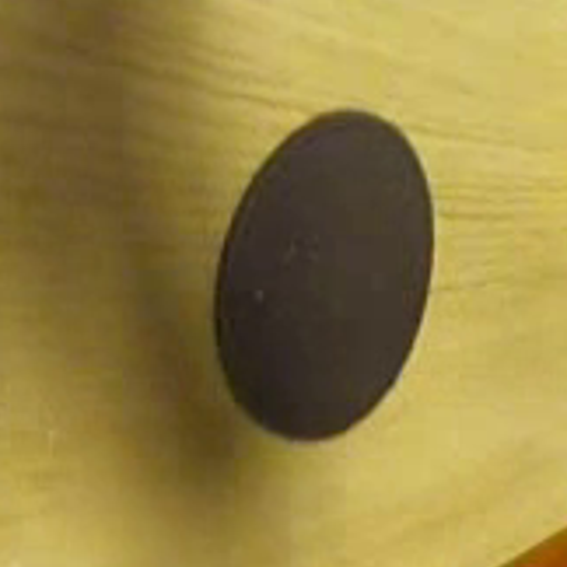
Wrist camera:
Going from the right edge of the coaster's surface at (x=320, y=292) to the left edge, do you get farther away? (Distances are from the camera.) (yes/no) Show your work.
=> Normal (right, down, forward): (0.76, 0.22, -0.61)
Result: No
